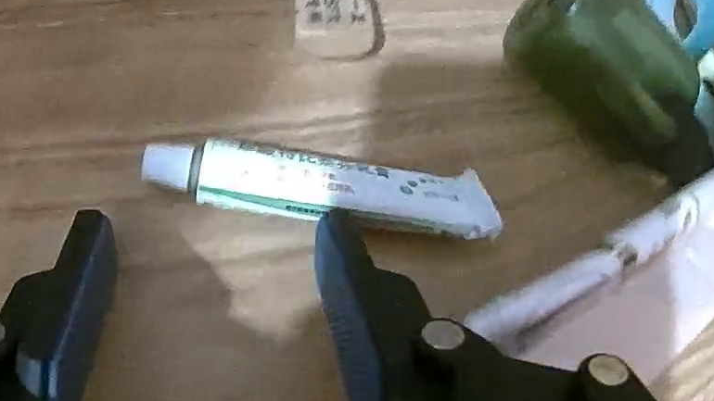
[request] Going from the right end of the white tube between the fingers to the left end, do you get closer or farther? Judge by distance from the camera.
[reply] Closer
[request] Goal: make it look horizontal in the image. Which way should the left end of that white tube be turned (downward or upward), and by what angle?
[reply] Turn it 9 deg down
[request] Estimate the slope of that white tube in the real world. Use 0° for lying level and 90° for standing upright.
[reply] 1 deg
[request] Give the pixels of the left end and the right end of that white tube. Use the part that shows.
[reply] (x=142, y=158) and (x=504, y=212)
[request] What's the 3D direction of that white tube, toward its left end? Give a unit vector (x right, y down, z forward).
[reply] [-0.97, -0.15, -0.20]
